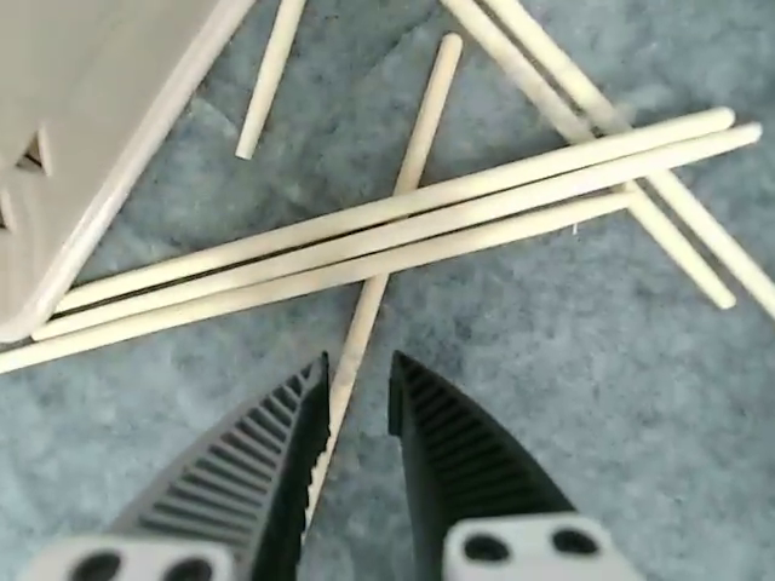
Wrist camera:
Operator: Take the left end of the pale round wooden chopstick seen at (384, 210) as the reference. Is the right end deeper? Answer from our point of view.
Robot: no
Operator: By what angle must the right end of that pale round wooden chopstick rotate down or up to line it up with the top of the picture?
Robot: turn it down by 16 degrees
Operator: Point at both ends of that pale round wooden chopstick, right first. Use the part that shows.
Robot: (733, 113) and (53, 302)
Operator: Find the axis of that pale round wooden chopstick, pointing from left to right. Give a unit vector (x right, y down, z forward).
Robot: [0.96, -0.24, -0.16]
